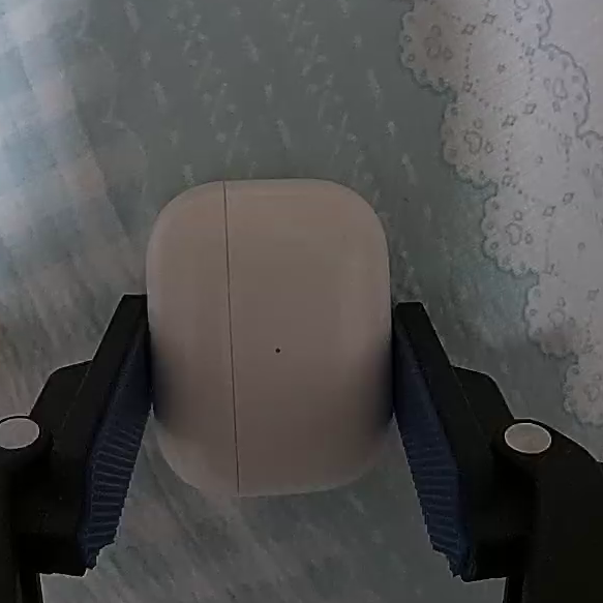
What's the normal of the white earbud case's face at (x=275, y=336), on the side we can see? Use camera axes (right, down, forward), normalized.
x=0.15, y=0.01, z=-0.99
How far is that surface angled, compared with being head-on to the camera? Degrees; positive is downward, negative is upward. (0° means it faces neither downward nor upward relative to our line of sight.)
4
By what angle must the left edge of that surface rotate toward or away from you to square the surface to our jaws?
turn it 5 deg away from me
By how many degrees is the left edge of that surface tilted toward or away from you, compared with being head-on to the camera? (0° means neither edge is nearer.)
6 deg toward
